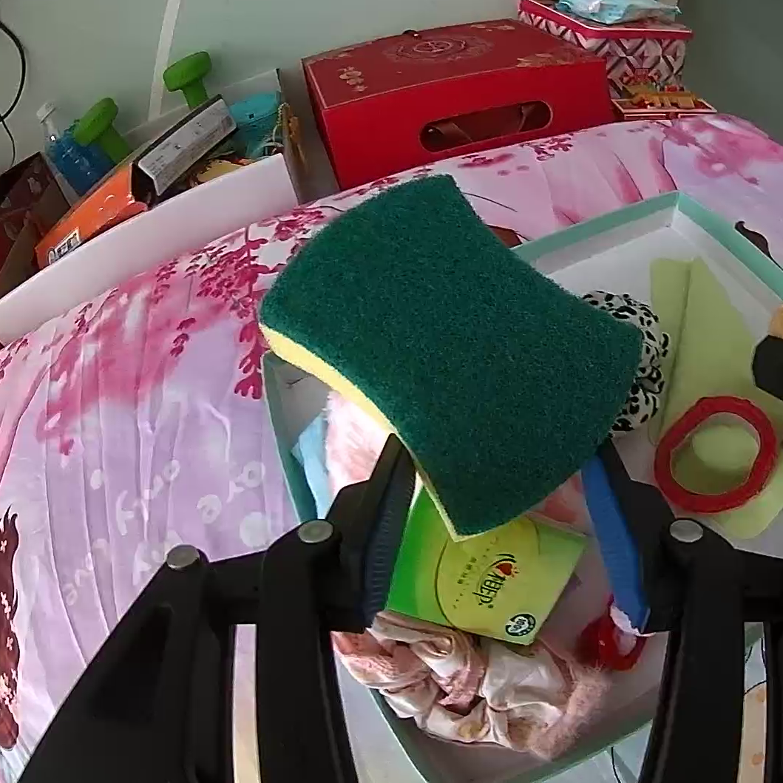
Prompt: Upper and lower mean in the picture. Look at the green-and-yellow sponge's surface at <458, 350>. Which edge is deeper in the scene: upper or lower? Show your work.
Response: Normal (right, down, forward): x=-0.05, y=-0.27, z=-0.96
Result: the upper edge

